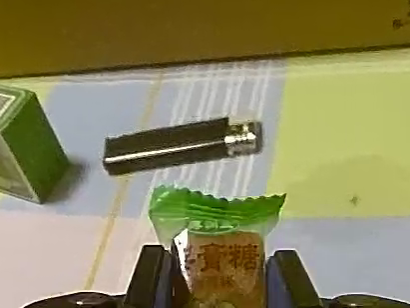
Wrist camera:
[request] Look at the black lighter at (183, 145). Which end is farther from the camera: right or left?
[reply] The left end
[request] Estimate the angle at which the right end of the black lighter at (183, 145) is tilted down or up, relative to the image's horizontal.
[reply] 9 deg up
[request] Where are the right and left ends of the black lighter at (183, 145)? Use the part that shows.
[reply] (263, 131) and (102, 158)
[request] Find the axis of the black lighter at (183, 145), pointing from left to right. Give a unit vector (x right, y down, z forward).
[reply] x=0.97, y=-0.16, z=-0.16
